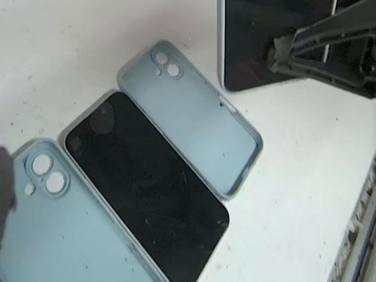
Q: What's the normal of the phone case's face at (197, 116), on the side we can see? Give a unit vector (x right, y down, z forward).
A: [0.32, -0.36, -0.88]
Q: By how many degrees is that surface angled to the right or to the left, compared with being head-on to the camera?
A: 22° right
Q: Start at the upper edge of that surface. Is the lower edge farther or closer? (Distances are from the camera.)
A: closer
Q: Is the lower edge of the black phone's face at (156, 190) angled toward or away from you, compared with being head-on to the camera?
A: toward
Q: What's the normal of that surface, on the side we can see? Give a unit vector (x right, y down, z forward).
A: [0.34, -0.33, -0.88]
